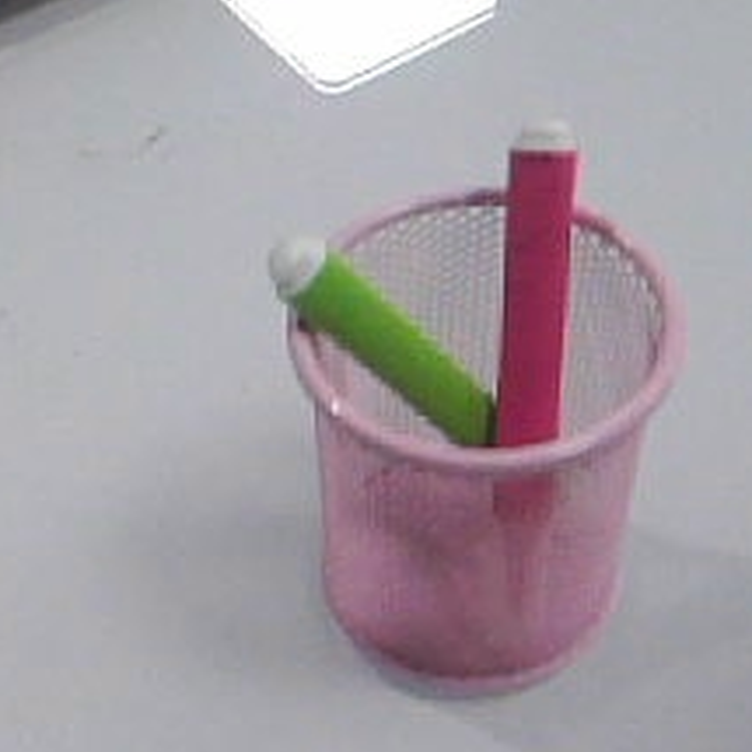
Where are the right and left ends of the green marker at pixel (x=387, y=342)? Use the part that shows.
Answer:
(x=497, y=436) and (x=276, y=247)
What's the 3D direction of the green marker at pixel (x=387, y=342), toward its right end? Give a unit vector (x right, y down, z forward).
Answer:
(0.57, 0.47, 0.67)
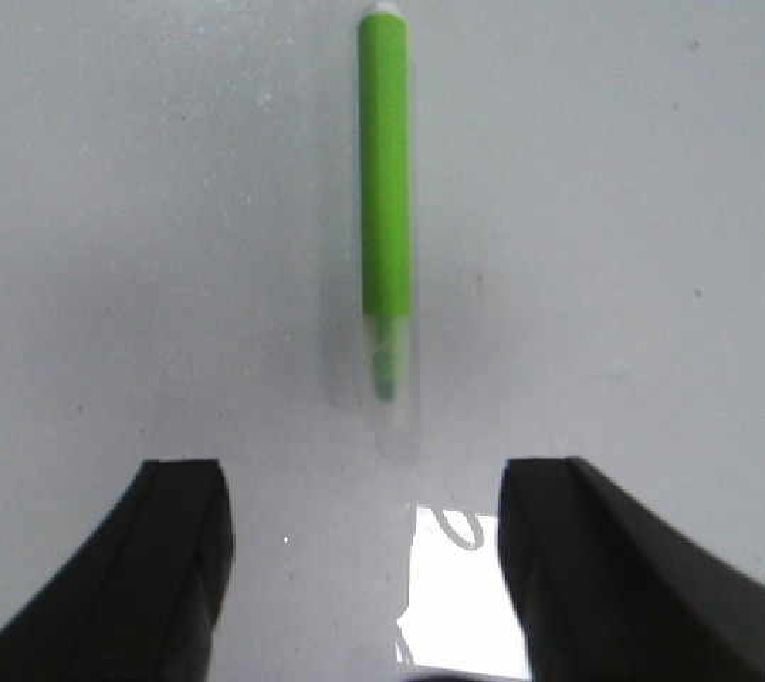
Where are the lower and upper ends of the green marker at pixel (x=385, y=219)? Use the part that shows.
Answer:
(x=389, y=417) and (x=380, y=2)
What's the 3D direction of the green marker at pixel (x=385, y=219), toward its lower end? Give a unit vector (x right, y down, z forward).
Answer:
(0.02, 1.00, 0.02)
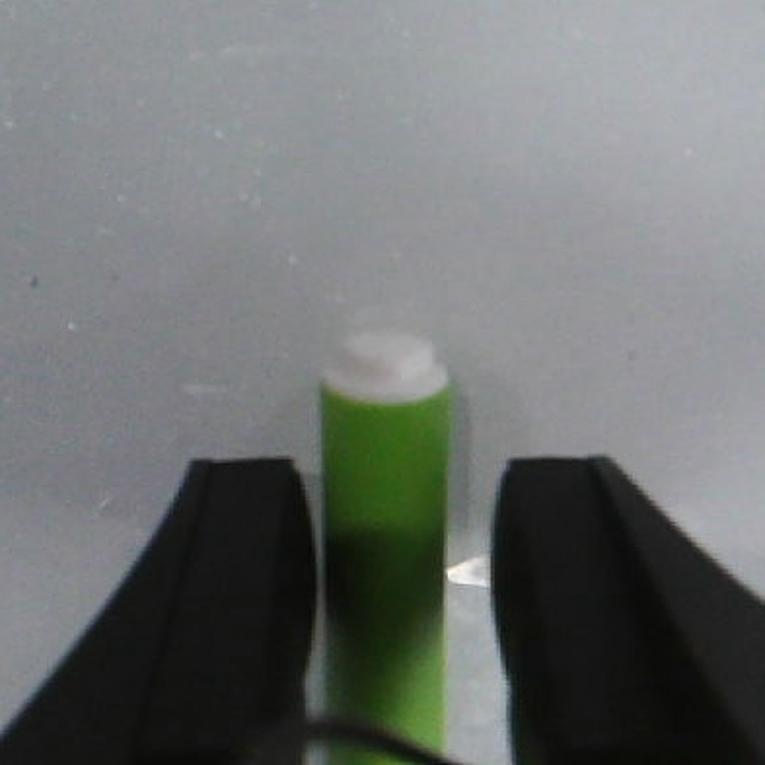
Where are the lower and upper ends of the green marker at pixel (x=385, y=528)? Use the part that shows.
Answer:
(x=382, y=748) and (x=388, y=333)
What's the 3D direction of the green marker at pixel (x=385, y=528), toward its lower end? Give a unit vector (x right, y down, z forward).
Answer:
(-0.01, 0.97, 0.24)
